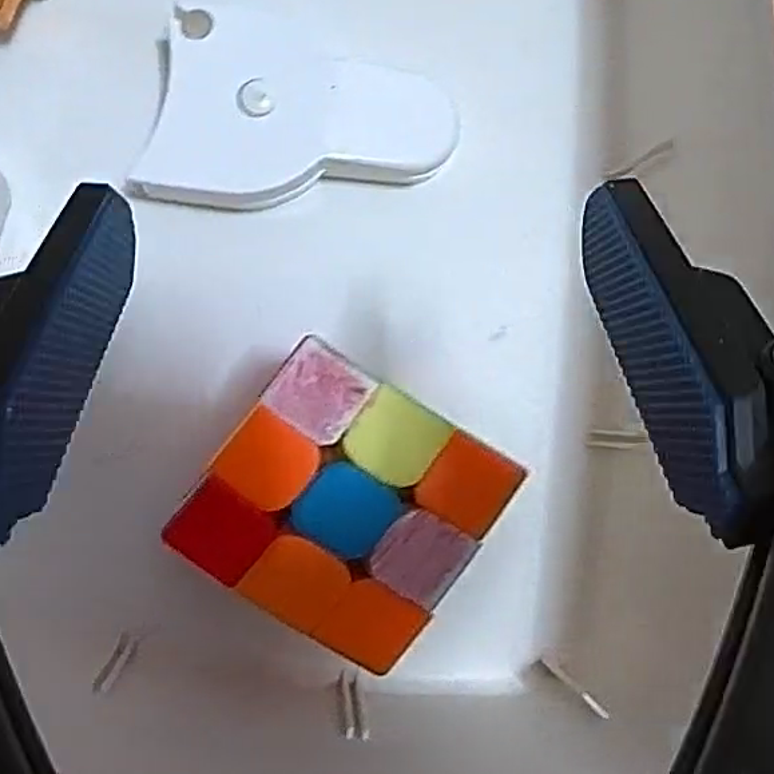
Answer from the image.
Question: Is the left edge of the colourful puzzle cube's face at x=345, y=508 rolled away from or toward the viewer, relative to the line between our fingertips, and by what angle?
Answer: 3° toward the viewer

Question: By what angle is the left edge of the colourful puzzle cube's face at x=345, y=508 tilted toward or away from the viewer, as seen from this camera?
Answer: 2° toward the viewer

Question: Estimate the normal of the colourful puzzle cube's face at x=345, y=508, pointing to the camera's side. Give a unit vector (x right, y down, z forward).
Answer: [0.08, -0.03, -1.00]

